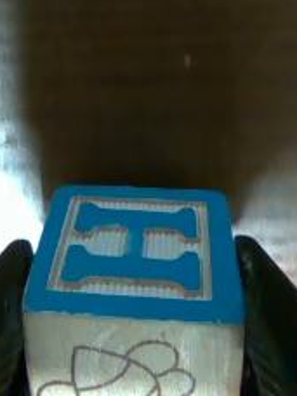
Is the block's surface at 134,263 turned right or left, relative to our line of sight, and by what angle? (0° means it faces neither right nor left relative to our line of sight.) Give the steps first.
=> Normal (right, down, forward): x=0.02, y=-0.77, z=-0.64
Result: right by 1 degree
